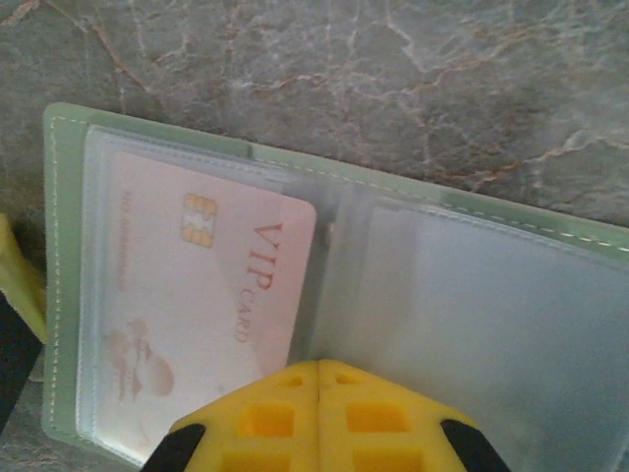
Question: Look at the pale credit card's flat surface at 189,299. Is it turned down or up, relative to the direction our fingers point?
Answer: Up

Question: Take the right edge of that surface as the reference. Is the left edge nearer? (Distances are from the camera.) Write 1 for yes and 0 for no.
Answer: 0

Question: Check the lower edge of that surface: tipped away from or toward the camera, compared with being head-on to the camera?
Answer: Away

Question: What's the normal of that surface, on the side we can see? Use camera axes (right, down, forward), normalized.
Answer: x=-0.31, y=0.16, z=-0.94

